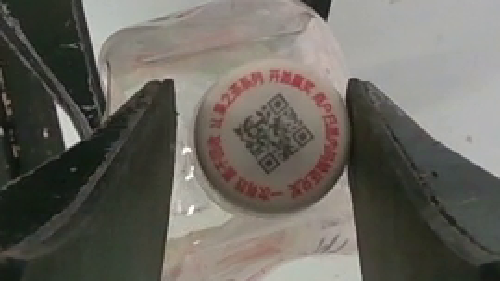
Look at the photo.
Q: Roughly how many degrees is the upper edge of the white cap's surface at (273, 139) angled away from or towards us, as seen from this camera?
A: 1 degree away
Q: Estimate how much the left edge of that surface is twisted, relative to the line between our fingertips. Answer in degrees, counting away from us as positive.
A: -10
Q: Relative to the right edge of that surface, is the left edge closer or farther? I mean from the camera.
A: closer
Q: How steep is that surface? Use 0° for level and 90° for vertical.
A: 11 degrees
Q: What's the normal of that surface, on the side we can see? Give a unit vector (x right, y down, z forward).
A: (0.15, -0.02, -0.99)
